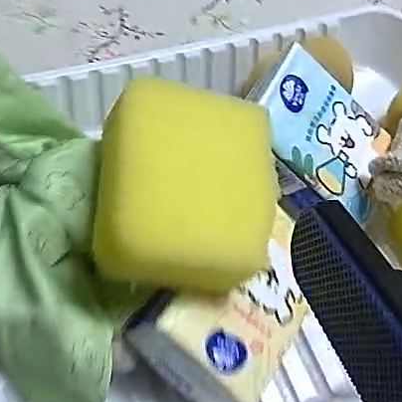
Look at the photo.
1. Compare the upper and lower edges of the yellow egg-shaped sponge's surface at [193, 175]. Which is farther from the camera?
Upper.
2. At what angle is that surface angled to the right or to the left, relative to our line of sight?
29° right.
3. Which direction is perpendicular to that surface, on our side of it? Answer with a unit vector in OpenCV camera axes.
x=0.45, y=-0.38, z=-0.81
